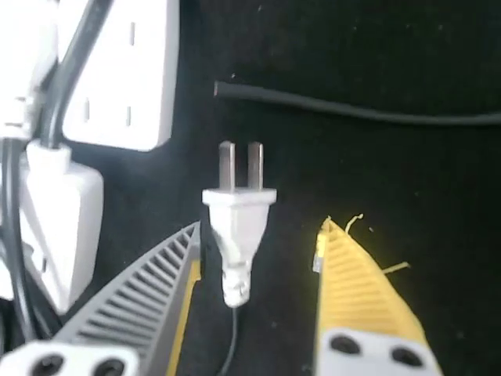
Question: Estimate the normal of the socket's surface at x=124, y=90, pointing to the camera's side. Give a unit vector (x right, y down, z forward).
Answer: (0.06, 0.29, -0.96)

